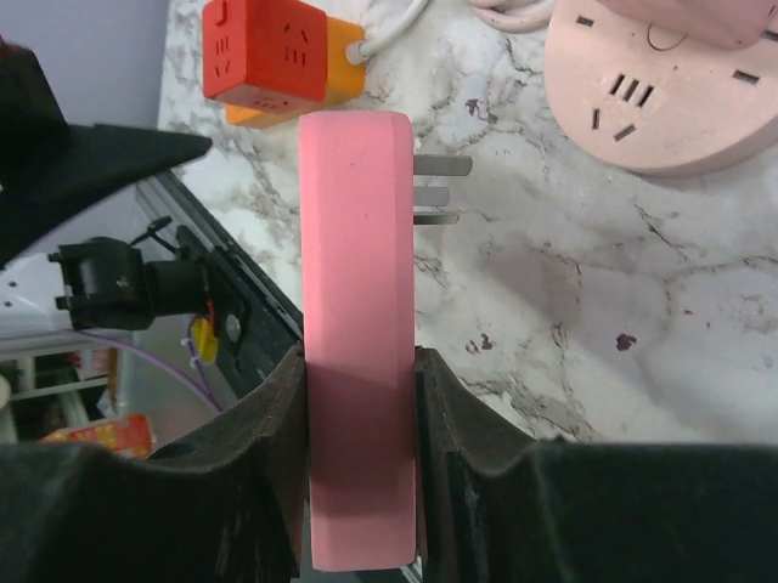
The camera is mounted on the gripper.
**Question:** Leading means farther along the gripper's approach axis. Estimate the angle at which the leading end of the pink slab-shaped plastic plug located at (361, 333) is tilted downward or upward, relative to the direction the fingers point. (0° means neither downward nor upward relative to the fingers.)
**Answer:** up by 46 degrees

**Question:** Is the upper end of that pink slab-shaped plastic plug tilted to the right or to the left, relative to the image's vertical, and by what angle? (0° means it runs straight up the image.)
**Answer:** left by 2 degrees

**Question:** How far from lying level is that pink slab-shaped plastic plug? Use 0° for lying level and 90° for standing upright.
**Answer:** 0 degrees

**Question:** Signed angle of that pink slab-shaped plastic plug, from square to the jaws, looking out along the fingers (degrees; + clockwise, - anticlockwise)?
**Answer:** -1

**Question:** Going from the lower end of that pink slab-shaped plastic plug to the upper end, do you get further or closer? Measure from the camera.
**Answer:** closer

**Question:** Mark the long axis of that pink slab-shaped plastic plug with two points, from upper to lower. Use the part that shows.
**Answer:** (353, 112) and (370, 569)

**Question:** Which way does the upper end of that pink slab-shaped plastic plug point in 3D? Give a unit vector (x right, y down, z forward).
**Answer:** (-0.03, -0.99, -0.10)

